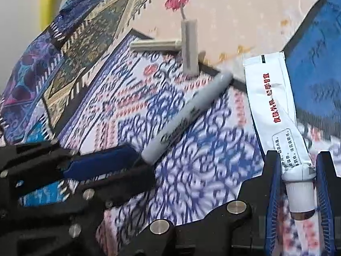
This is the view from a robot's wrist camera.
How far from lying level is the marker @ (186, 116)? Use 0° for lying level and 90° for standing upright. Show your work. Ends: upper (231, 72); lower (144, 161)
Axis, lower to upper (right, down, forward): [0.70, -0.70, -0.11]
Up: [-0.58, -0.38, -0.72]
Result: 4 deg
